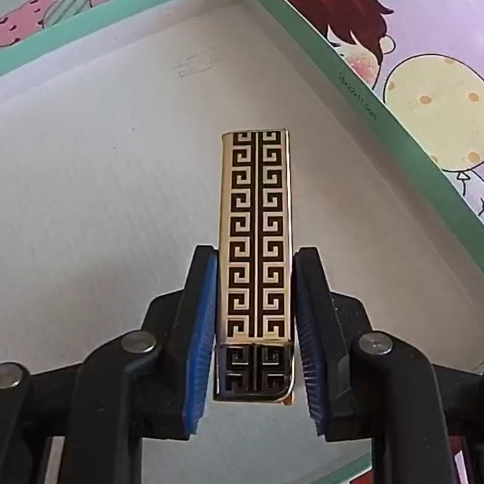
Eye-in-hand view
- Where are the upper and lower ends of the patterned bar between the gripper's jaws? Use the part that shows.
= (258, 129) and (255, 403)
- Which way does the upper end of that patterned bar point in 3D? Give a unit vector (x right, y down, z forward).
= x=0.02, y=-0.95, z=0.30
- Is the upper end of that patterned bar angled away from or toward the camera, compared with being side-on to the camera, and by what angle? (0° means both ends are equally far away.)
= 16° away.
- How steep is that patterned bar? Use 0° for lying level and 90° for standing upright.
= 6°.
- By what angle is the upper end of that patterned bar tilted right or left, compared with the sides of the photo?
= 0°.
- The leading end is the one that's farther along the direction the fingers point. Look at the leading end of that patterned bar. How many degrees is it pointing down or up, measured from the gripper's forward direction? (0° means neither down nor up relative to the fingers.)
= 45° up.
